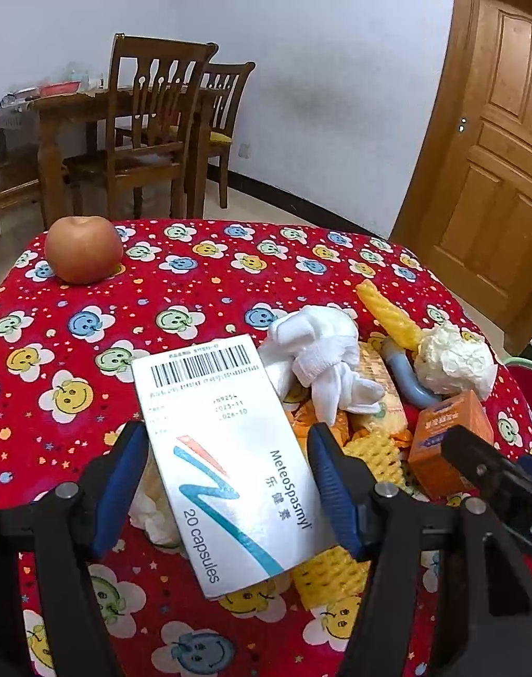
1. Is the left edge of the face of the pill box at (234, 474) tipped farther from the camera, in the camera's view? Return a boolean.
false
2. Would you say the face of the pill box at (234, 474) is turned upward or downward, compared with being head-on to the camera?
up
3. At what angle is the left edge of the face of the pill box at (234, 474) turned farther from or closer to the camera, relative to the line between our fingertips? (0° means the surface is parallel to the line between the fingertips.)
closer by 7 degrees
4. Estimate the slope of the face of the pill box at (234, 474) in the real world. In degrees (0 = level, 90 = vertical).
12 degrees
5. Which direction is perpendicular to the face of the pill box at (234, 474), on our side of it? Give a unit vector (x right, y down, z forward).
(0.22, -0.55, -0.81)
